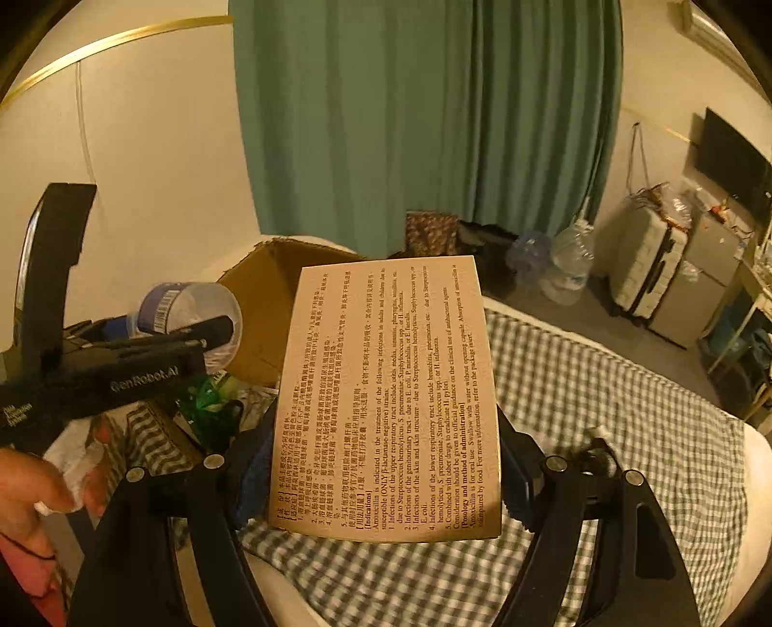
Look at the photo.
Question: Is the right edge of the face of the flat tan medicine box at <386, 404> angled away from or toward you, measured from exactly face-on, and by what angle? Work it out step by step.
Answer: Normal (right, down, forward): x=-0.12, y=-0.50, z=-0.86
Result: Toward me by 7 degrees

